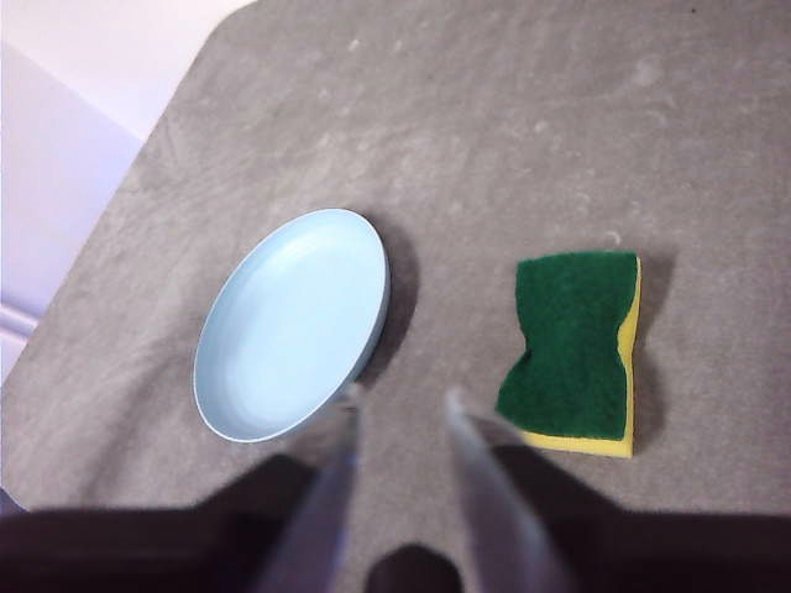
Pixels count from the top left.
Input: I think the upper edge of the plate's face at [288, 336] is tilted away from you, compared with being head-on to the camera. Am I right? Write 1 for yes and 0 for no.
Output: 1
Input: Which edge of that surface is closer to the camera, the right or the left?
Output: Right.
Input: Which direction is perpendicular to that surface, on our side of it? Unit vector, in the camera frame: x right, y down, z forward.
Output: [-0.56, -0.44, -0.70]
